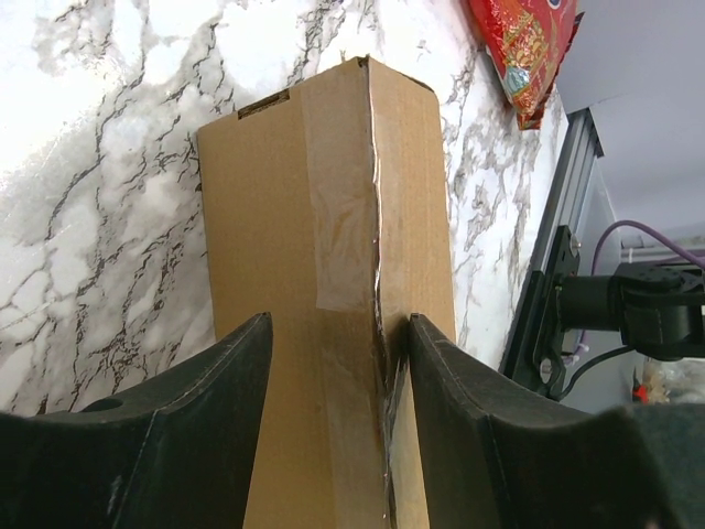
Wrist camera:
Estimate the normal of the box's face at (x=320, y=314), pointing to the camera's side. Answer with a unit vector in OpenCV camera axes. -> (-0.65, 0.07, -0.76)
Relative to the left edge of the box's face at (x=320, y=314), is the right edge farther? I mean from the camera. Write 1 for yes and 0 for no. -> 0
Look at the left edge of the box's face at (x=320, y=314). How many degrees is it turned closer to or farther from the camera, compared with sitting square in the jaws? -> farther by 40 deg
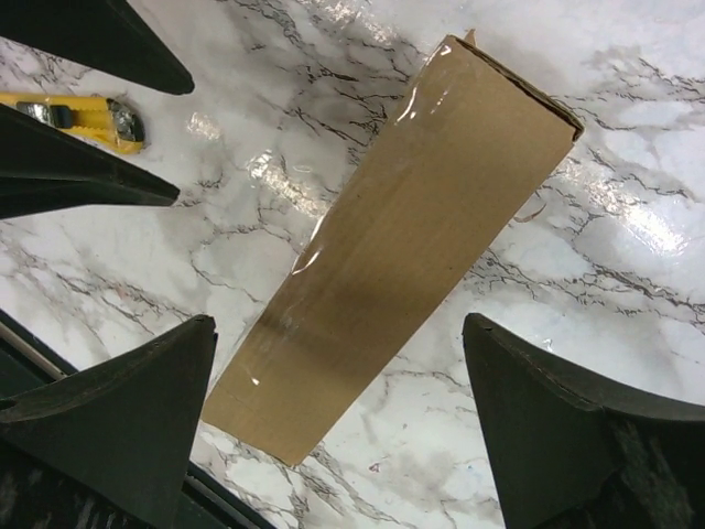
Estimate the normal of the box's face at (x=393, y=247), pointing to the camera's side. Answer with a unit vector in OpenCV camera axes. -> (-0.12, 0.36, -0.92)
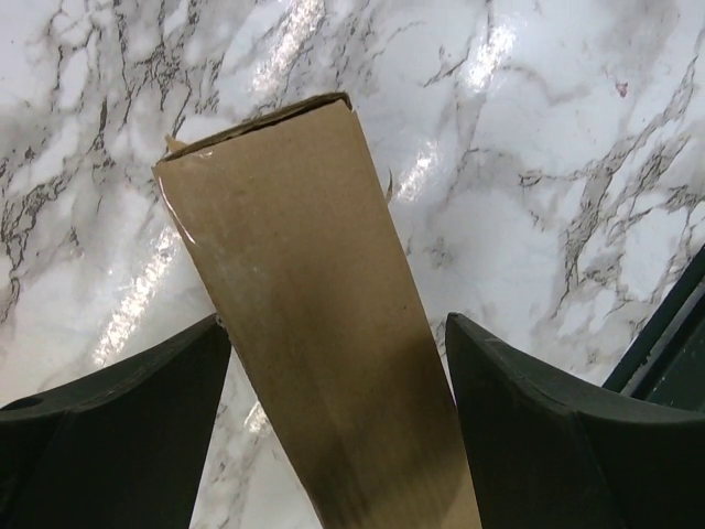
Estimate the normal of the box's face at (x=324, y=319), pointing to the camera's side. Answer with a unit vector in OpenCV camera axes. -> (0.33, 0.14, -0.93)
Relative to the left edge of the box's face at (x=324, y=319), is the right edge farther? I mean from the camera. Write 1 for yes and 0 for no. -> 1
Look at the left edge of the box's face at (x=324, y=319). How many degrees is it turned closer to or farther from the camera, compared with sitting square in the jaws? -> closer by 20 deg
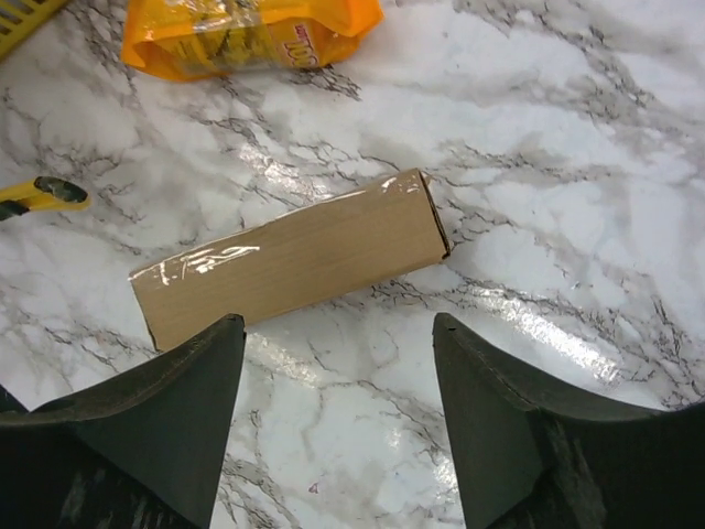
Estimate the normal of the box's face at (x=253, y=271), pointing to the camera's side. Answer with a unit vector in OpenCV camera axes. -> (-0.11, -0.01, -0.99)
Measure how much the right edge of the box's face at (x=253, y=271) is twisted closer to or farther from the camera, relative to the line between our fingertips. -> closer by 6 deg
